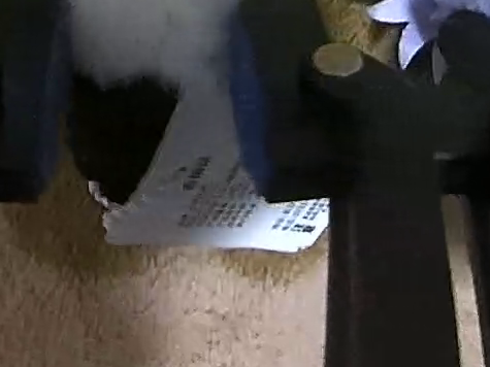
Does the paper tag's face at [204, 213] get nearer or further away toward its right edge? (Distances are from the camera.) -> Further away
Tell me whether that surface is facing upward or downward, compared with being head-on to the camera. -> Down
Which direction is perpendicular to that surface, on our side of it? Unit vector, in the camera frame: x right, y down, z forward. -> (0.21, 0.79, -0.58)
